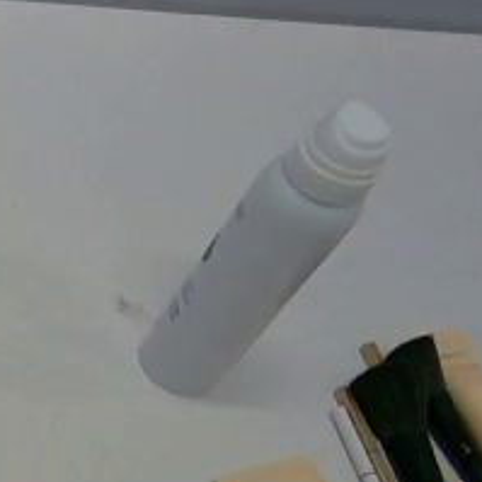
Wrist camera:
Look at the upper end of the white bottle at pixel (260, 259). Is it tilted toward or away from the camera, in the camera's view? Toward the camera.
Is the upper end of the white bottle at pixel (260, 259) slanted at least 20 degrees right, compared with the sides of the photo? Yep.
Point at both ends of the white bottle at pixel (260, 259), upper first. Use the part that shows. (375, 111) and (161, 387)
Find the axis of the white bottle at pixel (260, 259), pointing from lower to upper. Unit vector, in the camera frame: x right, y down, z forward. [0.43, -0.68, -0.59]
